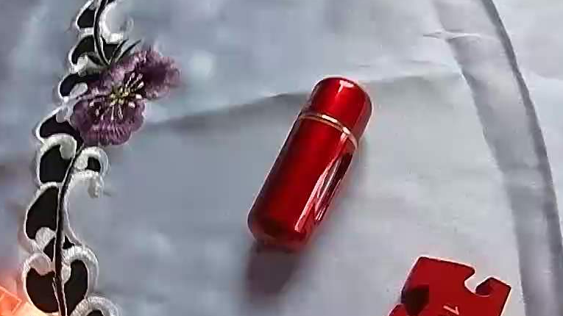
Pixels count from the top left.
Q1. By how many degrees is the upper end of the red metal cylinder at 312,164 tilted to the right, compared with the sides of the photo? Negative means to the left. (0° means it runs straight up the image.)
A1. 27

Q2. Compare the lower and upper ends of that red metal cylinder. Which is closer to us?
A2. Lower.

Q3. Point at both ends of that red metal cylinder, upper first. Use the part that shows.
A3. 353,81 and 269,247

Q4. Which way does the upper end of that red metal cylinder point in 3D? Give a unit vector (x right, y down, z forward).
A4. [0.44, -0.83, 0.34]

